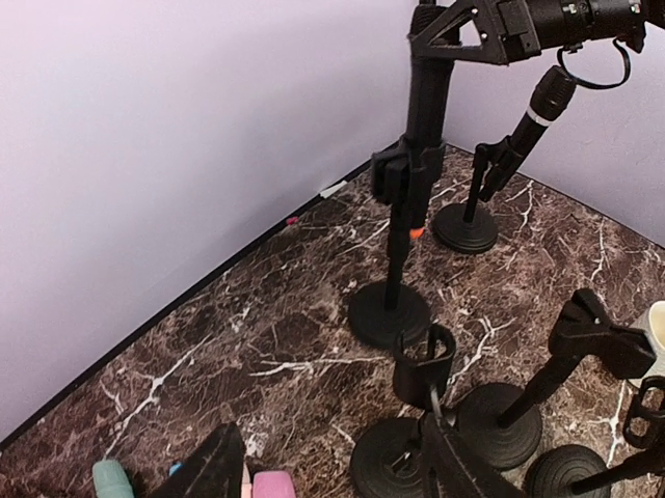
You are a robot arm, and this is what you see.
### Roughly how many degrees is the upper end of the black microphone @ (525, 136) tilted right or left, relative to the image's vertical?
Right by 33°.

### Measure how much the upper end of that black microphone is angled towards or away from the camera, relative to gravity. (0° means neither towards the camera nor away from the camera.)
Towards by 5°.

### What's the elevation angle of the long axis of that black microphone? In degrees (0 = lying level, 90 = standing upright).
72°.

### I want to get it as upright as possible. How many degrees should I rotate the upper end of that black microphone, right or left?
Turn it left by 17°.

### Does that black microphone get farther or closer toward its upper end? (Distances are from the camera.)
Closer.

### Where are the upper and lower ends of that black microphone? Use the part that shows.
(566, 71) and (481, 200)

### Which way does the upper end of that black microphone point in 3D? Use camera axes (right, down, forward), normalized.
[0.14, -0.52, -0.84]

